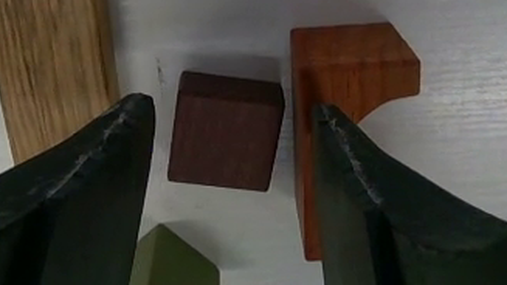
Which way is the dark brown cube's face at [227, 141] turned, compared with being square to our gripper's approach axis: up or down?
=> Up.
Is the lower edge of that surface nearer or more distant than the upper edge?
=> More distant.
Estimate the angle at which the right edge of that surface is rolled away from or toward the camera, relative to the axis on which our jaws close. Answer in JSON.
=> {"direction": "away", "degrees": 1}
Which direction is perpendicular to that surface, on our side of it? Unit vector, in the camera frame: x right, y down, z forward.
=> x=0.01, y=0.49, z=-0.87
